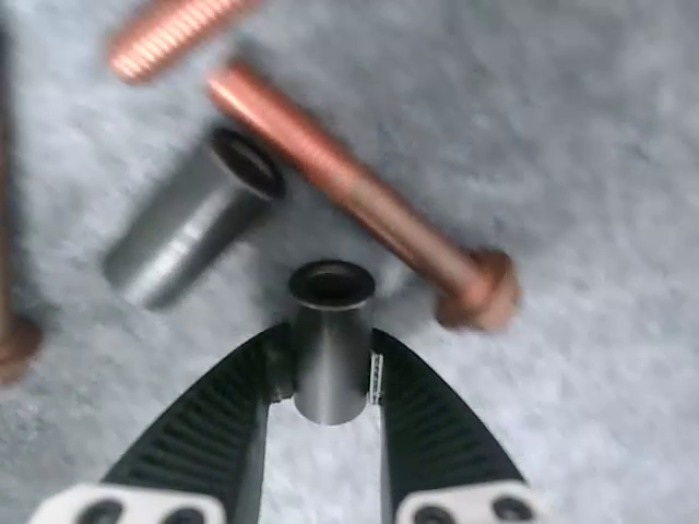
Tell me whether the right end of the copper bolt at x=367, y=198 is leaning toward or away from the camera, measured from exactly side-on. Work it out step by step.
Ends: right x=507, y=322; left x=218, y=66
Axis, left to right (right, down, forward): x=0.73, y=0.59, z=0.36
Result: Away.
